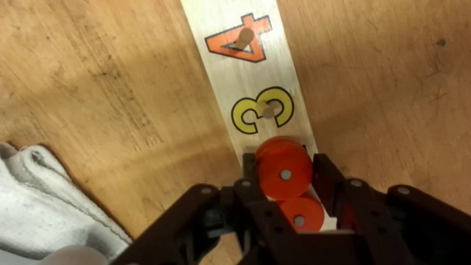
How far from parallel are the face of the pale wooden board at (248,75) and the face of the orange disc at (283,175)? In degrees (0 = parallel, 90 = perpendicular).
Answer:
6°
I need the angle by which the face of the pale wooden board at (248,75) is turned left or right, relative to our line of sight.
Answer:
right by 4°
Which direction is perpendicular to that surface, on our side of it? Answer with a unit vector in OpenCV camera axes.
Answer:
(0.03, 0.24, -0.97)
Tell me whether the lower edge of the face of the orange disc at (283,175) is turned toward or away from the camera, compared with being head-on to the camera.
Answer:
away from the camera
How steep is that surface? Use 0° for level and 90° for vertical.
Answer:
6°
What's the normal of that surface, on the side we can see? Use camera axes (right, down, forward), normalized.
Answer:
(0.00, 0.15, -0.99)
